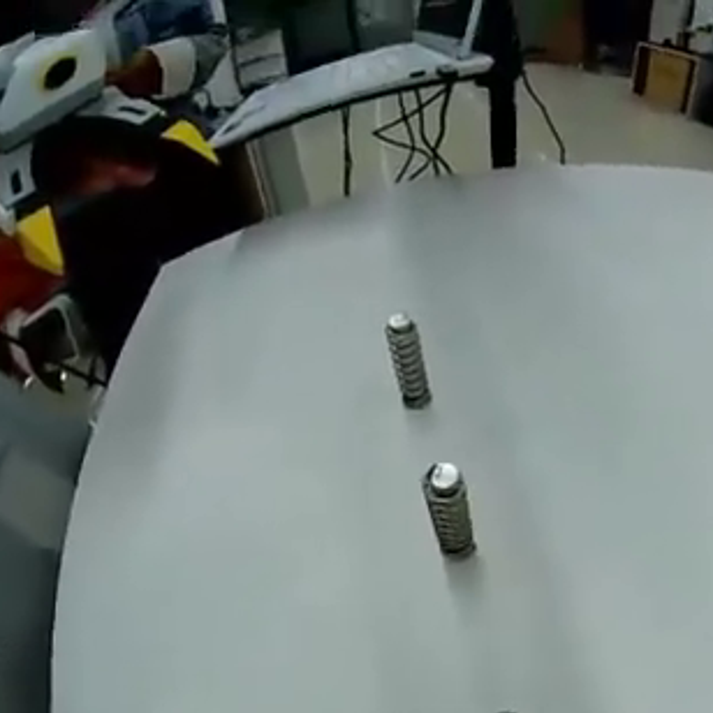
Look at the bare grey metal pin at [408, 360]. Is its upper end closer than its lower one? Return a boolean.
True

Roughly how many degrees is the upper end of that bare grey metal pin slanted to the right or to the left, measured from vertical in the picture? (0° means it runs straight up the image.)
To the left by 13 degrees

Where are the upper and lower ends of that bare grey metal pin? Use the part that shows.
[397, 313] and [419, 407]

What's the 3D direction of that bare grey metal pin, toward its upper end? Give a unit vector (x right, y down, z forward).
x=-0.26, y=-0.74, z=-0.62

